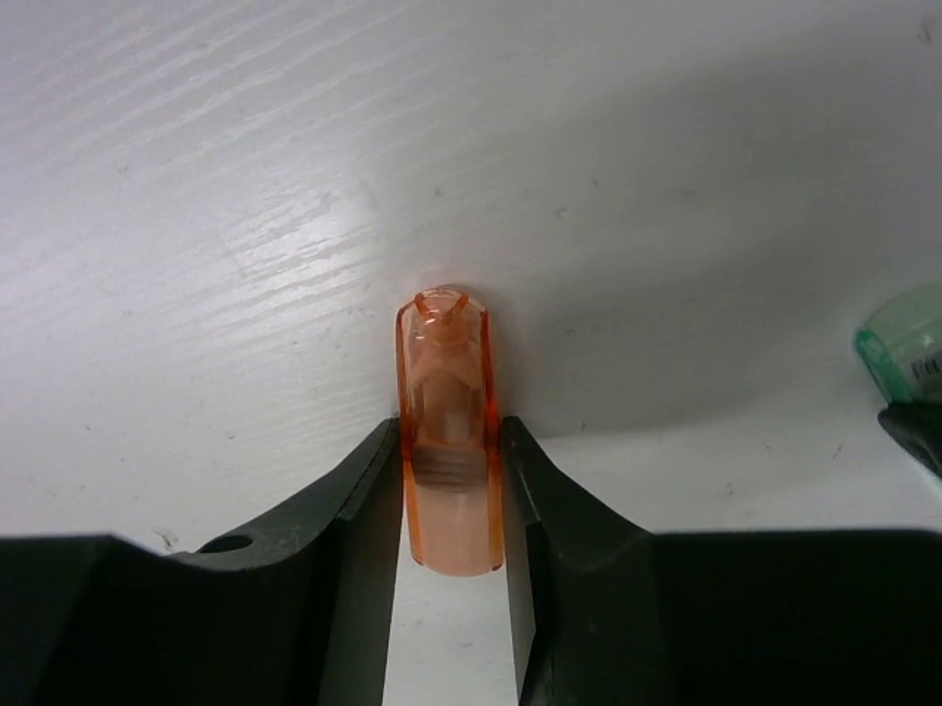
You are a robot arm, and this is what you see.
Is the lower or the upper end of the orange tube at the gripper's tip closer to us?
Upper.
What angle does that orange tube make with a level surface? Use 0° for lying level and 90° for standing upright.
10 degrees.
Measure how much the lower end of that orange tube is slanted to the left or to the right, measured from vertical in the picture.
4 degrees right.
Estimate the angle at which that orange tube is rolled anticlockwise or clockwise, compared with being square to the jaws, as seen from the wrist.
2 degrees anticlockwise.
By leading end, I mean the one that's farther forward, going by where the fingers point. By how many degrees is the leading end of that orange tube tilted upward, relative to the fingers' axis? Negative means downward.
62
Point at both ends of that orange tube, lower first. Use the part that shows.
461,576 and 441,288
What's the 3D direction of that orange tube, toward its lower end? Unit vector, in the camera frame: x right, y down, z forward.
[0.05, 0.93, 0.36]
